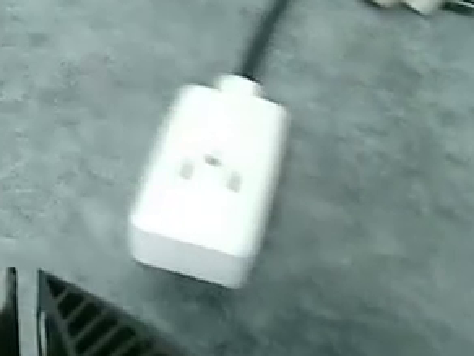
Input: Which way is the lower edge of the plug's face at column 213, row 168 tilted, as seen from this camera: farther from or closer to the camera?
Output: Closer
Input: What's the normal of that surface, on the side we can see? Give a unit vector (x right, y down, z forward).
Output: (0.13, -0.55, -0.82)
